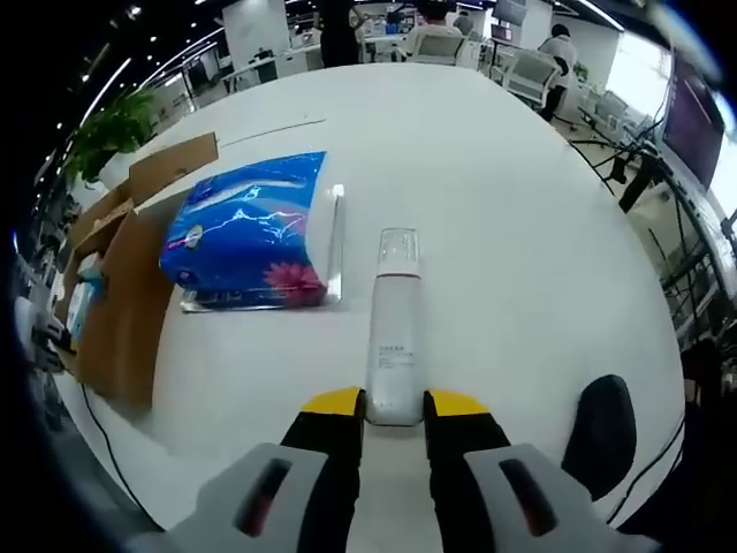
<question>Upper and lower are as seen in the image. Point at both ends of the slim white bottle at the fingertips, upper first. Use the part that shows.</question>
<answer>(x=400, y=228) and (x=391, y=425)</answer>
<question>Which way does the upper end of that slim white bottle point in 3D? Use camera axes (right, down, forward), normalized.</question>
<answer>(0.10, -0.80, 0.59)</answer>
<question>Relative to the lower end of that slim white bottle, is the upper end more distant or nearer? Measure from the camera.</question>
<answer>more distant</answer>
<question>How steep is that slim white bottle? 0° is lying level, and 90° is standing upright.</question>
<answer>6 degrees</answer>
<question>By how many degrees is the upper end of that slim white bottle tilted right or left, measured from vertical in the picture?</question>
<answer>right by 3 degrees</answer>
